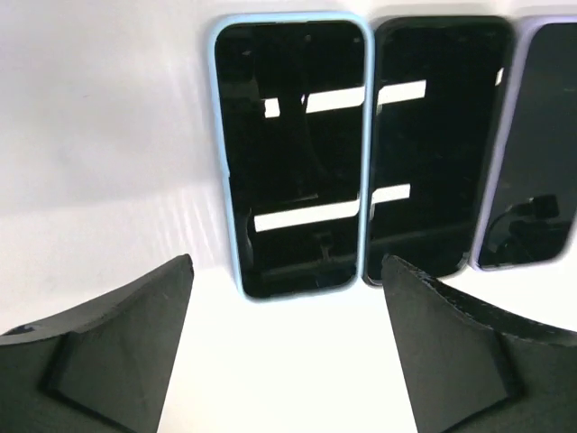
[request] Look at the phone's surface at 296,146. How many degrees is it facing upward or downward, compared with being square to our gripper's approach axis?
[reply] 27 deg up.
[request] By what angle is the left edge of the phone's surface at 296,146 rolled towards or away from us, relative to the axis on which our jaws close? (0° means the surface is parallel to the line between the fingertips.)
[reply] 9 deg towards.
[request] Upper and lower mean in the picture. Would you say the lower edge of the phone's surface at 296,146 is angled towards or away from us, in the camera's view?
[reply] Away.
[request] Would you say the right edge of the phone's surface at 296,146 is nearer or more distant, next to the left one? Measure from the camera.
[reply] More distant.
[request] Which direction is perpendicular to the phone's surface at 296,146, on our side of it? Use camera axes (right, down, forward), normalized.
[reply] (0.14, 0.39, -0.91)
